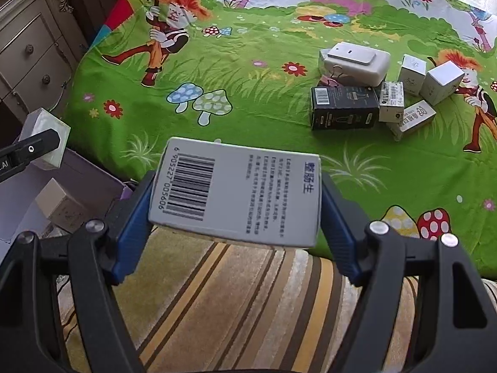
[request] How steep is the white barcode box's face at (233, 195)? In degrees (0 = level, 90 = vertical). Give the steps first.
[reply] Normal (right, down, forward): (0.00, -0.28, -0.96)
Up: (-0.07, -0.43, -0.90)
Result: 10°
